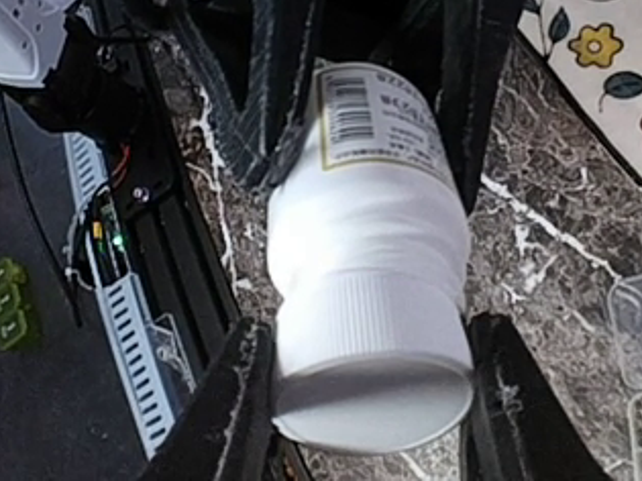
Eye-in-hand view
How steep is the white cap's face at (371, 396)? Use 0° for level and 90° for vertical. 66°
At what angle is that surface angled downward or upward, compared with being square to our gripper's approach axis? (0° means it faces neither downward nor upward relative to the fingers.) 0°
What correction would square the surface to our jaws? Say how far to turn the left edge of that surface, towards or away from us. turn it 5° away from us
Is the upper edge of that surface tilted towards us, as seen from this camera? yep
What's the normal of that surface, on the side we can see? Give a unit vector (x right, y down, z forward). (0.03, 0.72, -0.69)
